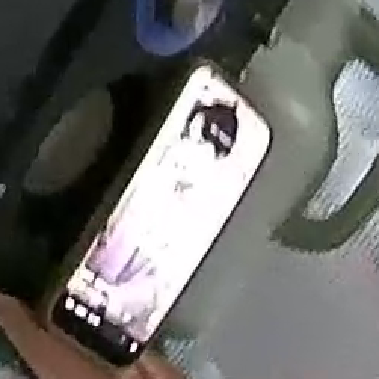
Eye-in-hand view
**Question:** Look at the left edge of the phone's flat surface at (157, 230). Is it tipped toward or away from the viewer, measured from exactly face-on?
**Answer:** toward the viewer

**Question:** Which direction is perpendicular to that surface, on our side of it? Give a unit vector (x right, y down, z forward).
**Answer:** x=0.58, y=0.39, z=-0.72

